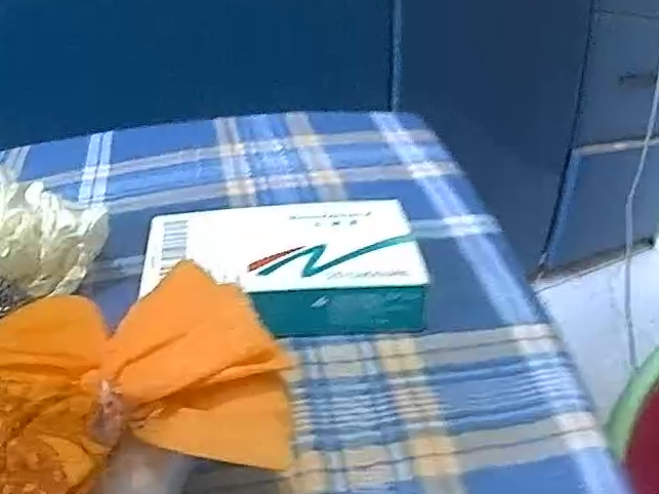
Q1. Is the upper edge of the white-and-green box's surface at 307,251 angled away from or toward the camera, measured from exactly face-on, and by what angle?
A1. Away by 54 degrees.

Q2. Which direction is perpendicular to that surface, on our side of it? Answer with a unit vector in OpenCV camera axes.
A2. x=0.01, y=-0.81, z=-0.58

